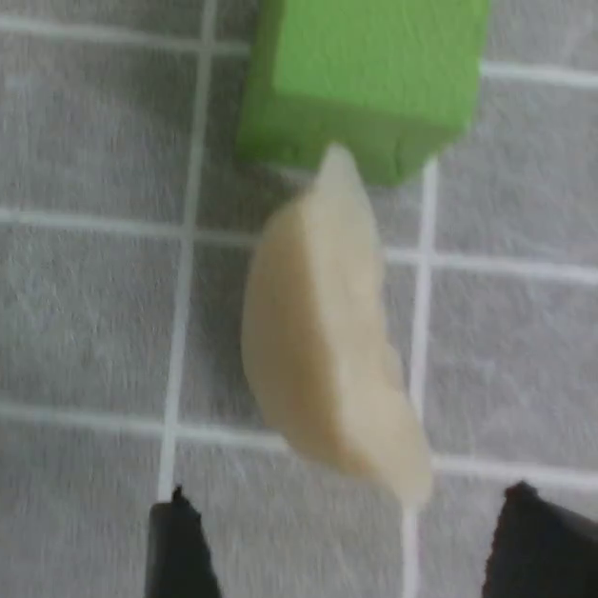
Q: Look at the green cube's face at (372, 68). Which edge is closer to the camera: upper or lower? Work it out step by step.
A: Normal (right, down, forward): x=0.25, y=-0.18, z=-0.95
Result: the lower edge
